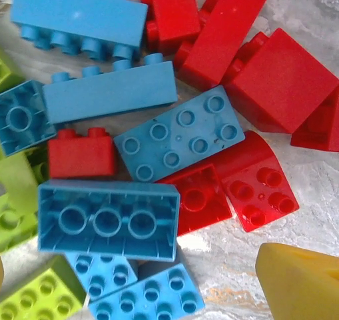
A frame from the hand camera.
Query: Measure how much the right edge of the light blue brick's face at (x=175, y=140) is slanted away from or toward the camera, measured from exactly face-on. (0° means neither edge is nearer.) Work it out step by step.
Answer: Normal (right, down, forward): (0.10, 0.11, -0.99)
Result: away from the camera by 7 degrees
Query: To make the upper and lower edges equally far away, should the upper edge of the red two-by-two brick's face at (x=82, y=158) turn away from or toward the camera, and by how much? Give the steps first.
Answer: Normal (right, down, forward): (0.10, -0.03, -1.00)
Result: turn it toward the camera by 2 degrees
